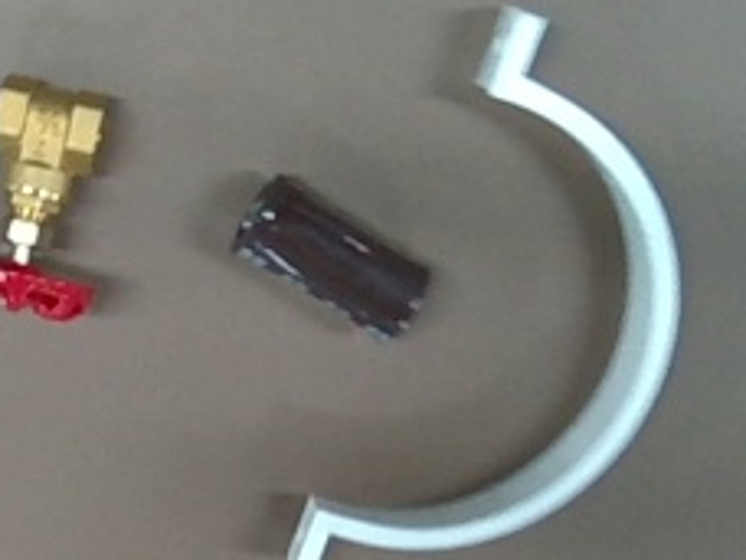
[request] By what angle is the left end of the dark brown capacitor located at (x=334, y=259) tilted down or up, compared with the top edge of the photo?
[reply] 33° up
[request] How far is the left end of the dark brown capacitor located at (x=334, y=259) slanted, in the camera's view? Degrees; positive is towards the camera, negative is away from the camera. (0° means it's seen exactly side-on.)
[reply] 6
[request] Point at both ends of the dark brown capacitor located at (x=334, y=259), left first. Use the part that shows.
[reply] (x=248, y=204) and (x=420, y=314)
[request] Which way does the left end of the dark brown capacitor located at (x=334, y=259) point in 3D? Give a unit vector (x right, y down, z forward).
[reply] [-0.83, -0.54, -0.14]
